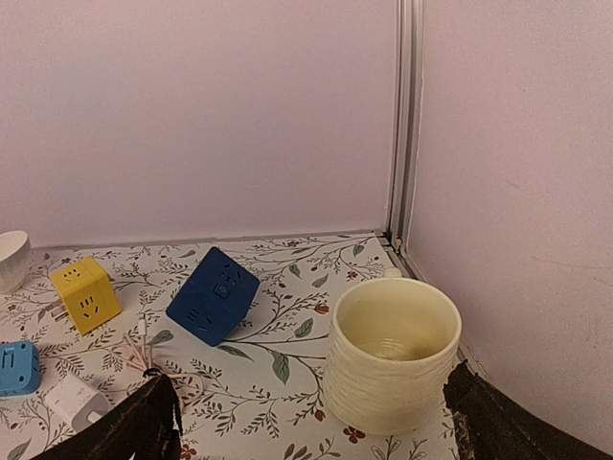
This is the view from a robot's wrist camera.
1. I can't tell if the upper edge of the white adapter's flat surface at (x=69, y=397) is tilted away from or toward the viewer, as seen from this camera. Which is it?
Away.
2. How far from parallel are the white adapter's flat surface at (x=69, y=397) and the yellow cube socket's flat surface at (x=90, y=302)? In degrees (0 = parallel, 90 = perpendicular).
90 deg.
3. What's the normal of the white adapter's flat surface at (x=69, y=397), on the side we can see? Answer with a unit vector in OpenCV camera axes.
x=-0.03, y=-0.89, z=-0.46
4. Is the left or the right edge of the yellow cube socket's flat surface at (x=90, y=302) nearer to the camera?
Left.
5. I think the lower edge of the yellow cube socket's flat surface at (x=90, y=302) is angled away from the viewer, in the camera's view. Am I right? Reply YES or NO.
YES
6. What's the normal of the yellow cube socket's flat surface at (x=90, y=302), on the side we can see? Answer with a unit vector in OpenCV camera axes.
x=0.82, y=0.24, z=-0.51
